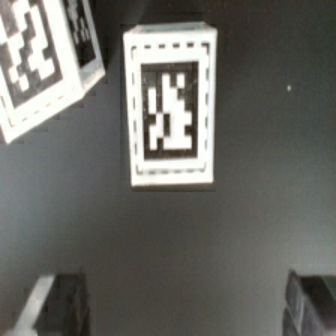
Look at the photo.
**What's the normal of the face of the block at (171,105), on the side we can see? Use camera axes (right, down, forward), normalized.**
[0.00, 0.34, -0.94]

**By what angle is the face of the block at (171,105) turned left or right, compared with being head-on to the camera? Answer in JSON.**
{"direction": "right", "degrees": 1}

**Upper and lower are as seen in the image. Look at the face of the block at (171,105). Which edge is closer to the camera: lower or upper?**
upper

